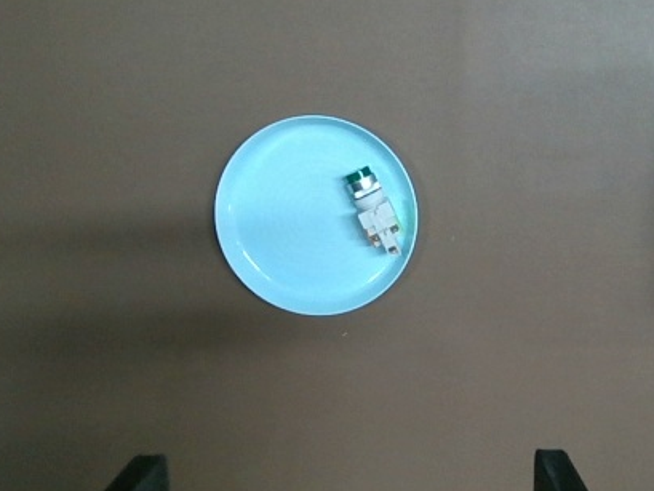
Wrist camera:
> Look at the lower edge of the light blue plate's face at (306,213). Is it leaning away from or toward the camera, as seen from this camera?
Away
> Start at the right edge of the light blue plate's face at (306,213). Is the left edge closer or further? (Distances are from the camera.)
Further
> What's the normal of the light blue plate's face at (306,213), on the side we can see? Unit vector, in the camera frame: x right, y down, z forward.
x=-0.12, y=0.22, z=-0.97
